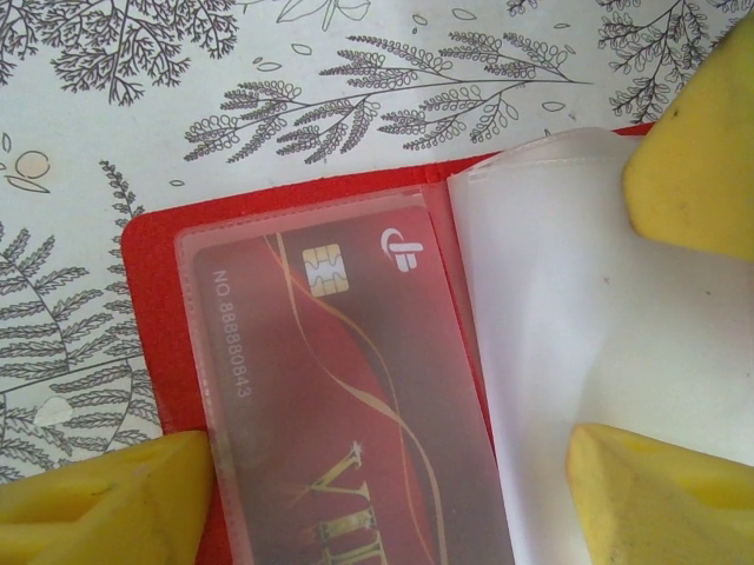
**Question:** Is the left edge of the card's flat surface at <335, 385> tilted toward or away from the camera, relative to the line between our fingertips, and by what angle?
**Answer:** 7 degrees toward the camera.

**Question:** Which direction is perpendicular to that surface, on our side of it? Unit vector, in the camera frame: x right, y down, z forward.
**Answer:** (0.11, -0.20, -0.97)

